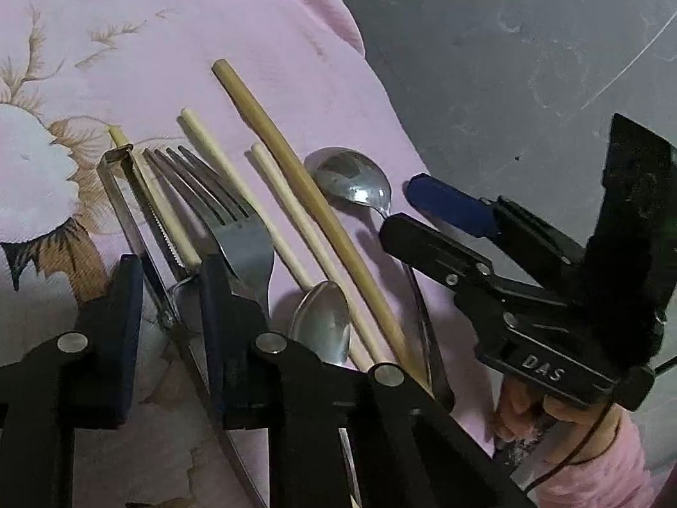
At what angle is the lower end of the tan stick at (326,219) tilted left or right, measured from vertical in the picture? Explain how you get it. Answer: Ends: lower (420,384); upper (215,62)
Result: right by 32 degrees
